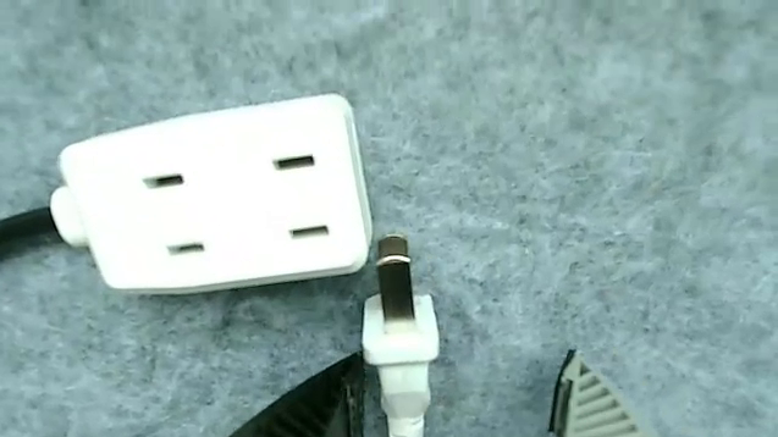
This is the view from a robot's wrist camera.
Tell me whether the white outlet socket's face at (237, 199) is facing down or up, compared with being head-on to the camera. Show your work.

Normal (right, down, forward): (0.04, 0.19, -0.98)
Result: Down.

